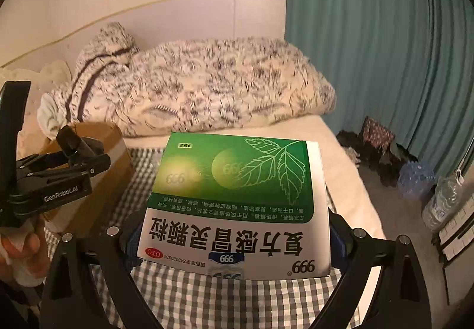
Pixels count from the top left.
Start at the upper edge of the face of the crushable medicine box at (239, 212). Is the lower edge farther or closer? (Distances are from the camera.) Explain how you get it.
Normal (right, down, forward): x=-0.01, y=-0.48, z=-0.88
Result: Closer
